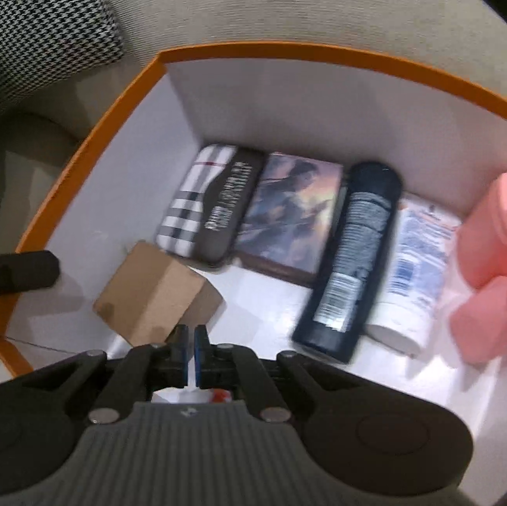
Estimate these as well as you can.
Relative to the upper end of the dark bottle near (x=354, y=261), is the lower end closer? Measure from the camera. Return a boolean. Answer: True
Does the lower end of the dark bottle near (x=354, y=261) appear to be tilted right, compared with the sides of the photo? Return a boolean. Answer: False
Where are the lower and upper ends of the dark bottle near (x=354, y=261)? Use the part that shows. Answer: (x=320, y=358) and (x=375, y=161)
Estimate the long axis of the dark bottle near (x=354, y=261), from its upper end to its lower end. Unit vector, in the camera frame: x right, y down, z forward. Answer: x=-0.37, y=0.88, z=-0.29
